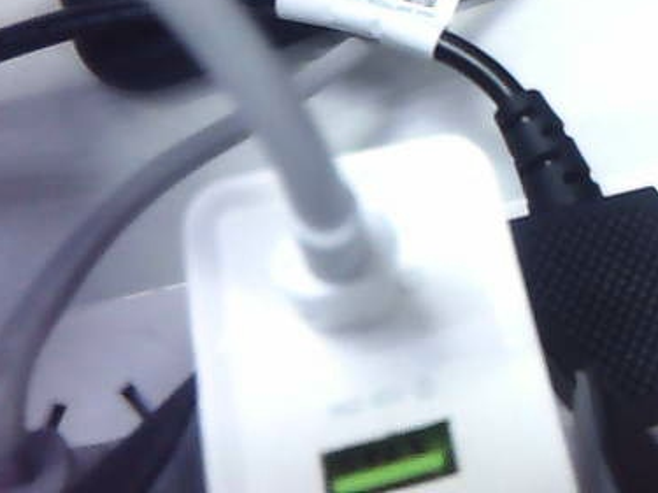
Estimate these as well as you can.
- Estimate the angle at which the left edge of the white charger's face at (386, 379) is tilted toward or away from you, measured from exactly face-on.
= away by 2 deg
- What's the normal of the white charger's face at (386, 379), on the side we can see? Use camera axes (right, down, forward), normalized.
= (-0.11, -0.20, -0.97)
